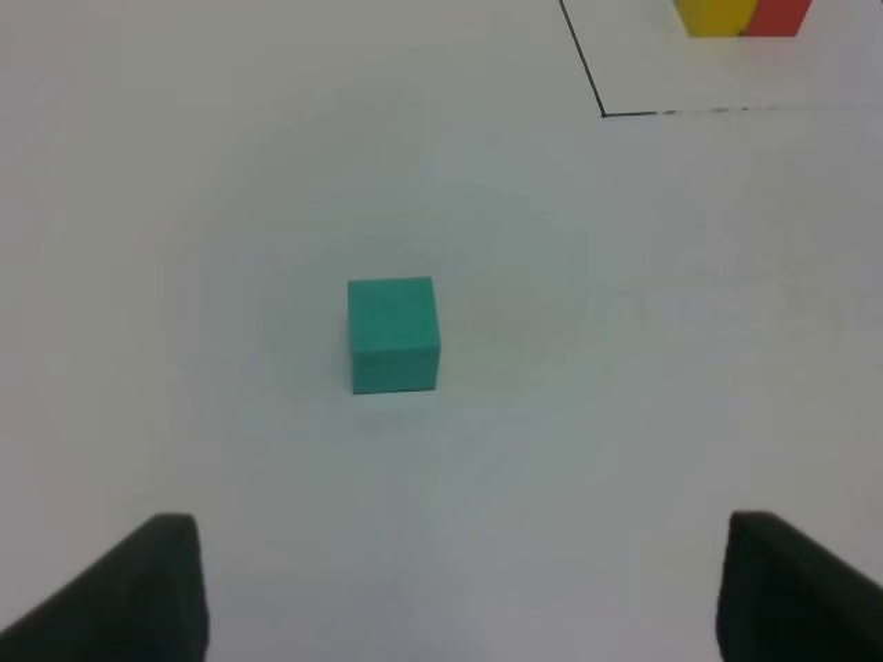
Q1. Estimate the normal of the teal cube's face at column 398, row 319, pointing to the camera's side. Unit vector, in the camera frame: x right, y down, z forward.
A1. x=0.05, y=-0.56, z=-0.82

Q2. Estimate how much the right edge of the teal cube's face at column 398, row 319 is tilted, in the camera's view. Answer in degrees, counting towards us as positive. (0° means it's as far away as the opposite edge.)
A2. 0

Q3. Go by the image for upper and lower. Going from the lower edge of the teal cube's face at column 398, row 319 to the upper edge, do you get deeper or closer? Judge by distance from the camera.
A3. Deeper

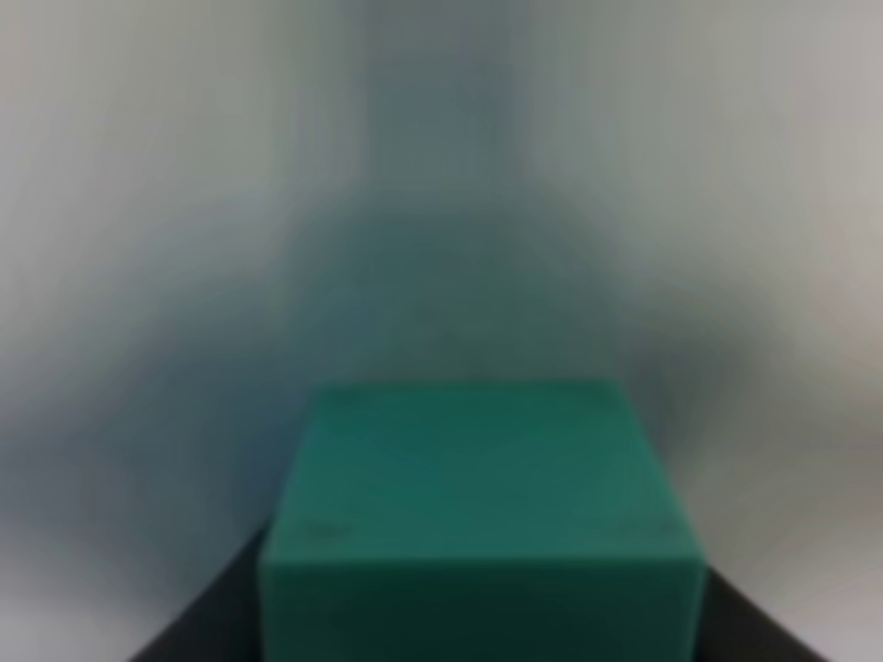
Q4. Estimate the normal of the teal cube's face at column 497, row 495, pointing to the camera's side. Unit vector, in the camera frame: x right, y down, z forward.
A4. x=-0.01, y=-0.91, z=-0.41

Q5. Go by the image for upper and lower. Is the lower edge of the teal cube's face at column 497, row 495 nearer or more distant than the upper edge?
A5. Nearer

